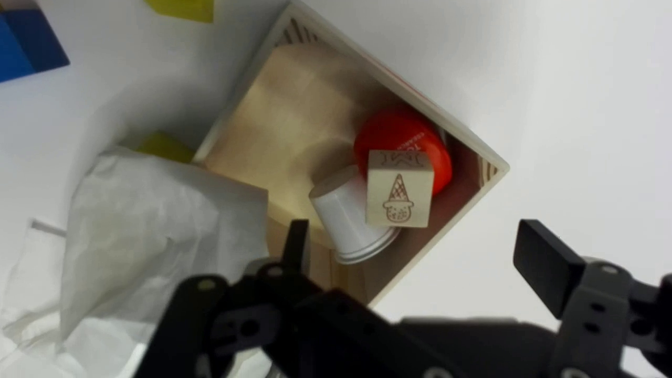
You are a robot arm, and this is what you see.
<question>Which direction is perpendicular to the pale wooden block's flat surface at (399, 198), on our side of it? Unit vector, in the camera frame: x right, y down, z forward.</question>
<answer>[-0.09, 0.51, -0.86]</answer>
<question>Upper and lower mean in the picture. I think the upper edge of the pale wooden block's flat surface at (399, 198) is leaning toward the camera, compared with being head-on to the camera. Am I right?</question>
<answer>Yes.</answer>
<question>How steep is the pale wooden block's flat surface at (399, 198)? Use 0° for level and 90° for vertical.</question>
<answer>8°.</answer>
